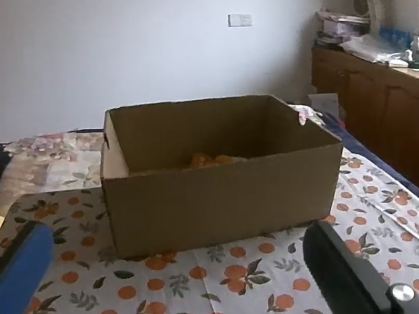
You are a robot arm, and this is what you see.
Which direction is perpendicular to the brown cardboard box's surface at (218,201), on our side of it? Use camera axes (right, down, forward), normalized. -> [0.28, 0.48, -0.83]
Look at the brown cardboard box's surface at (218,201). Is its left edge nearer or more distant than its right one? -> nearer
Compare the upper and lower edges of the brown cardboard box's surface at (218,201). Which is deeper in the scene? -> lower
